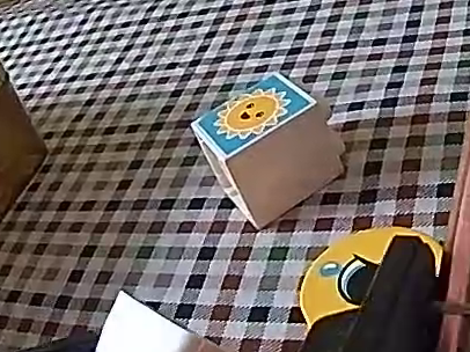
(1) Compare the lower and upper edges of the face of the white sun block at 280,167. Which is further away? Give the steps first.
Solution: Normal (right, down, forward): x=0.39, y=0.40, z=-0.83
Result: The lower edge.
